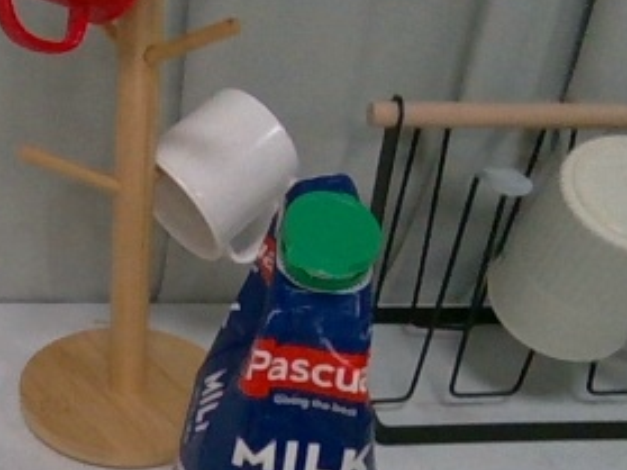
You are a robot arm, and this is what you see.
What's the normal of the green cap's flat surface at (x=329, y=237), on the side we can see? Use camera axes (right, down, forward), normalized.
x=0.06, y=-0.57, z=-0.82
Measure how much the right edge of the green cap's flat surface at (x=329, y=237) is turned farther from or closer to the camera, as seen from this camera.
farther from the camera by 5°
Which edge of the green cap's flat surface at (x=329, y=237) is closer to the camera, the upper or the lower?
the lower edge
